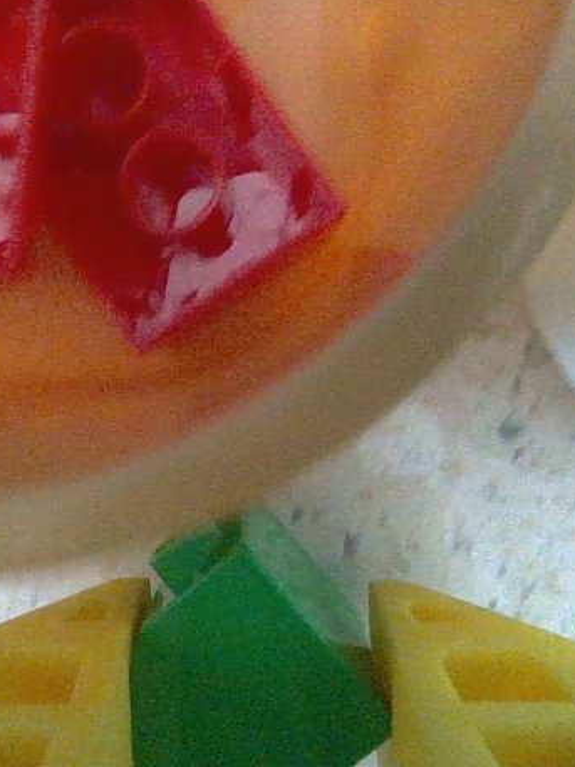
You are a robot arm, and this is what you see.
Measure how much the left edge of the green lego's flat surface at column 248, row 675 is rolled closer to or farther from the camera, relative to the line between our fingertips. 3 degrees farther from the camera
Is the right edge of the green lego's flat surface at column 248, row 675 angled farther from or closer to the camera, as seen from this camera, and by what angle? 5 degrees closer to the camera
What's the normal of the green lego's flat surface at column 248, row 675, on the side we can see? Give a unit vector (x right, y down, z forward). x=-0.02, y=-0.02, z=-1.00
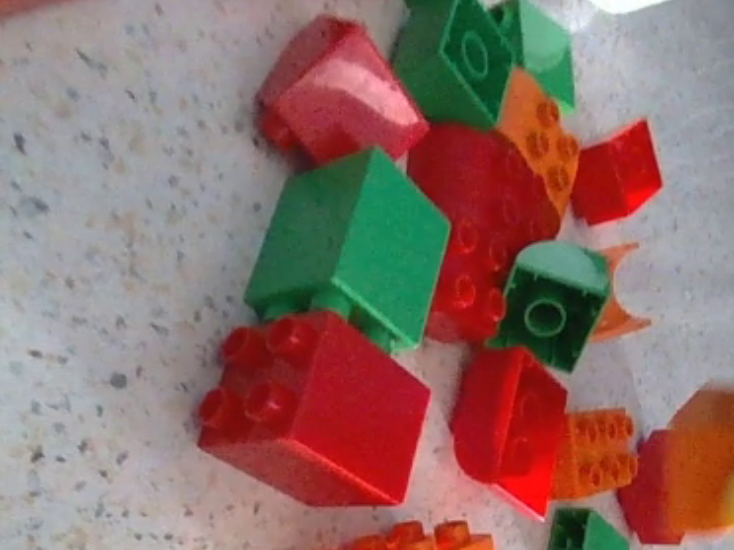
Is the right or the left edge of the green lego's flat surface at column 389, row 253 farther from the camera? The right edge
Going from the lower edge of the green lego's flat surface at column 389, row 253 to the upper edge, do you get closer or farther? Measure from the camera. Farther
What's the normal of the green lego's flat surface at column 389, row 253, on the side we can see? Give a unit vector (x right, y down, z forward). x=0.71, y=-0.19, z=-0.68
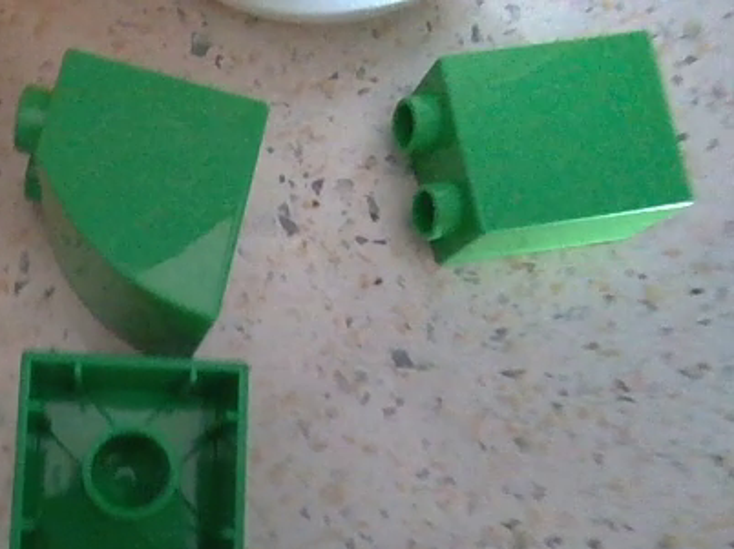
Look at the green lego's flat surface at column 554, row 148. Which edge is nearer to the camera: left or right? The left edge
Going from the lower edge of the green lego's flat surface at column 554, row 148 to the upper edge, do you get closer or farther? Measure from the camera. Farther
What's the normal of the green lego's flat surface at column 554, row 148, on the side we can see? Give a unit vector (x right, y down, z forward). x=0.34, y=-0.33, z=-0.88
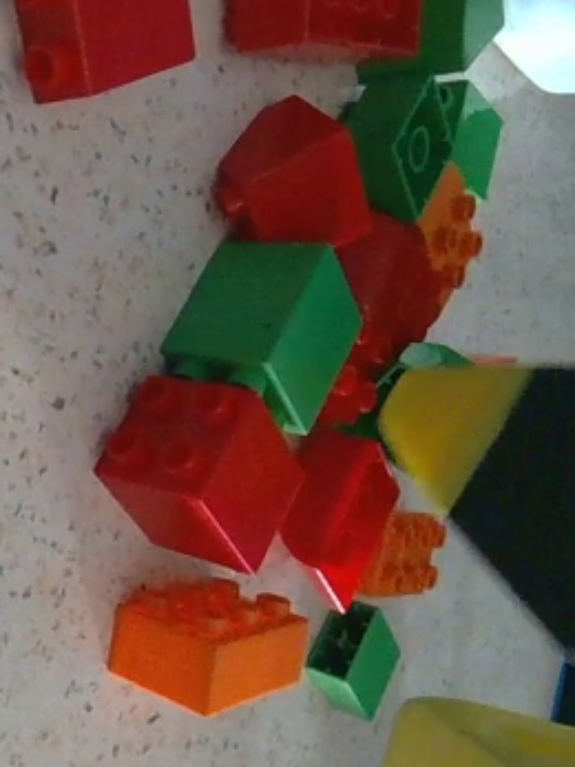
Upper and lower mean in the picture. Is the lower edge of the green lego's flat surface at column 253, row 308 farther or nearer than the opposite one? Nearer
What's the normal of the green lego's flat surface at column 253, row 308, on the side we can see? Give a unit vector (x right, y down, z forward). x=-0.29, y=-0.59, z=-0.76
